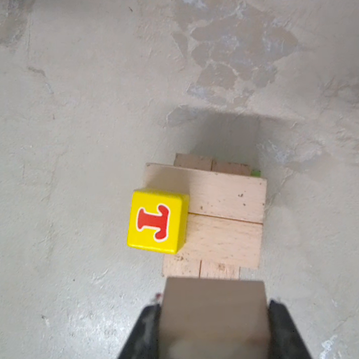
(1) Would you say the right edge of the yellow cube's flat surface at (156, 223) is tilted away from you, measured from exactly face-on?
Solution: nope
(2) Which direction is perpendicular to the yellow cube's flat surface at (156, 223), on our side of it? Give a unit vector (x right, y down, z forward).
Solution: (-0.25, 0.04, -0.97)
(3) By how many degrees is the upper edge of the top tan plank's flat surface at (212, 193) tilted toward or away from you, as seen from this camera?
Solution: 4° toward me
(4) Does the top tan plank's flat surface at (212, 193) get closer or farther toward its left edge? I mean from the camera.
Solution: farther
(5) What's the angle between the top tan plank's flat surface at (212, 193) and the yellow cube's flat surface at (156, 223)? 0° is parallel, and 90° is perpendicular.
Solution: 1°
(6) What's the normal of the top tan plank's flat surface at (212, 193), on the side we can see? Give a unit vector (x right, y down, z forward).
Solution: (-0.24, 0.03, -0.97)
